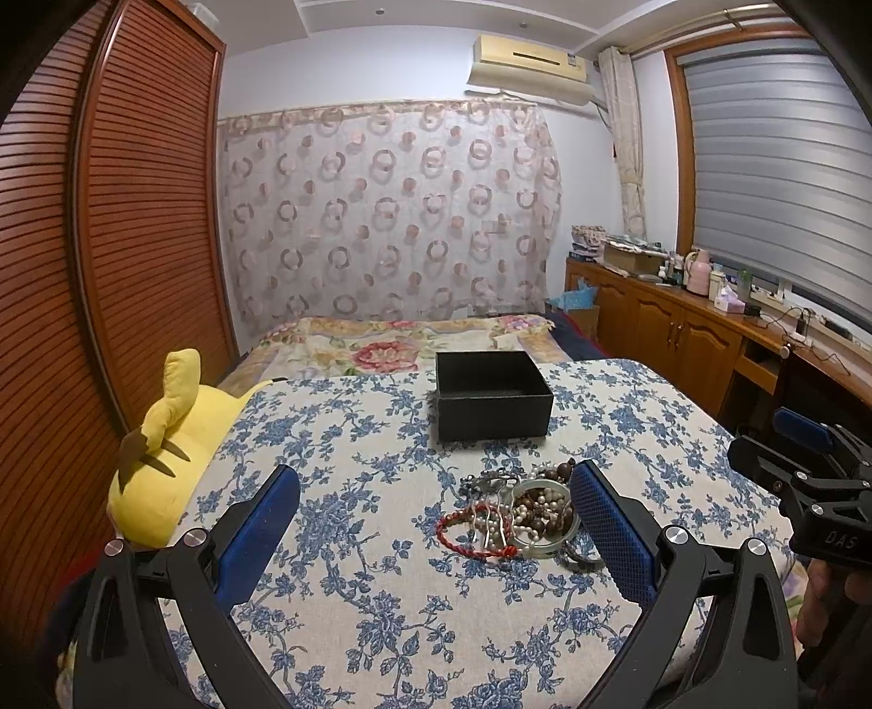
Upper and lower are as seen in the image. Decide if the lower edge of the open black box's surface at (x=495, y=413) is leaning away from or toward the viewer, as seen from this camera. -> Away from the viewer.
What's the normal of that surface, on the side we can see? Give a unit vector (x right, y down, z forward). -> x=0.02, y=0.40, z=-0.92
